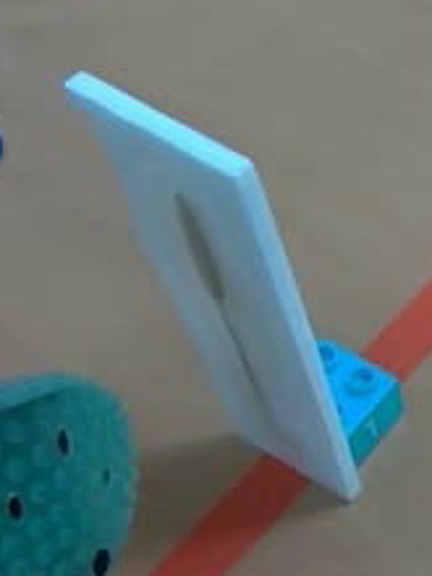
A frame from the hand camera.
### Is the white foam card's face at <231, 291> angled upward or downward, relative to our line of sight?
downward

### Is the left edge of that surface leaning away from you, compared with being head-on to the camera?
yep

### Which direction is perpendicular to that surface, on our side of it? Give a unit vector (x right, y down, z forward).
[-0.67, 0.65, -0.34]

